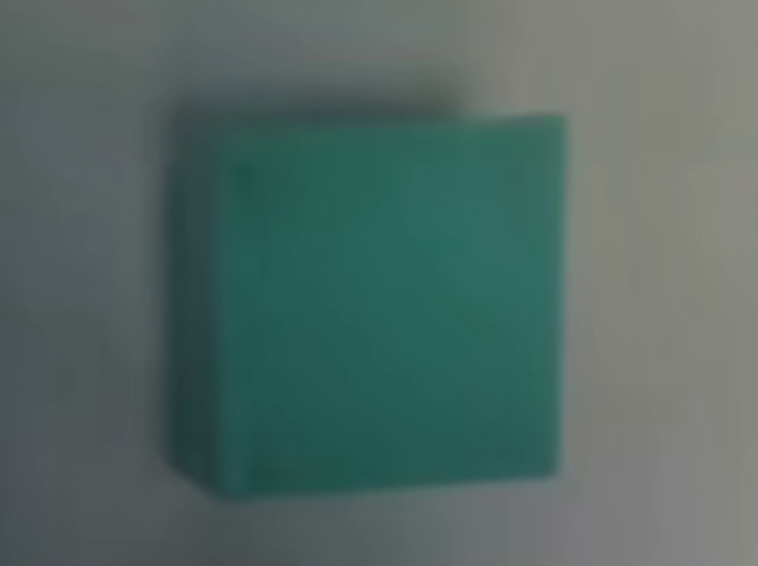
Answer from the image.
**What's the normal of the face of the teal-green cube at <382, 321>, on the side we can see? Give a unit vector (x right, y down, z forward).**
(0.21, 0.00, -0.98)

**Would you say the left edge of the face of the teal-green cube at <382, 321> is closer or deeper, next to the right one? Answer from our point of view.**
Closer.

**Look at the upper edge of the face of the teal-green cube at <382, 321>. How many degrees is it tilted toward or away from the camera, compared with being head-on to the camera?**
Toward by 1°.

